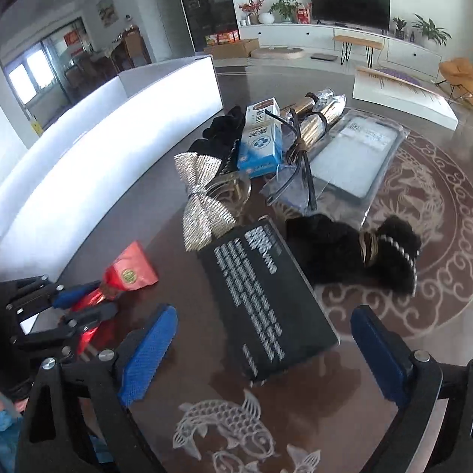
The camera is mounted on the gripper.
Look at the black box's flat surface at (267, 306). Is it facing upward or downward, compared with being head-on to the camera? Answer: Up.
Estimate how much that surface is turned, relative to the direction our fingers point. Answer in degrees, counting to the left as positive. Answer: 11
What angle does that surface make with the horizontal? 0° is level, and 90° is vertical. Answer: 2°.
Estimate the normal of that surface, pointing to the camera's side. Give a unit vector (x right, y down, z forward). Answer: [-0.23, -0.50, -0.84]
